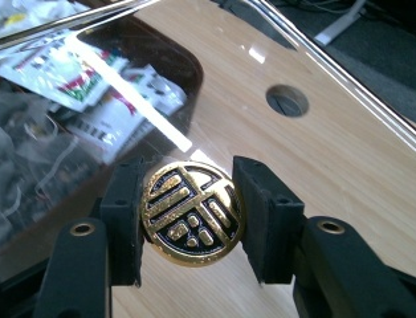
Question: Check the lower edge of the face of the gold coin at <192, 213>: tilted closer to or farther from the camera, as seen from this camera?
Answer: closer to the camera

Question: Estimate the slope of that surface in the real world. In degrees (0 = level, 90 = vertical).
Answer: 6 deg

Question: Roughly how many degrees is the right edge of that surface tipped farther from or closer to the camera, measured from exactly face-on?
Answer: 6 deg farther from the camera

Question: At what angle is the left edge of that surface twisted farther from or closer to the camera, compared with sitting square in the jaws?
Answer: 0 deg

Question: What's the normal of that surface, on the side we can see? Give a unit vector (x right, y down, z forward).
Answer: [0.15, -0.45, -0.88]

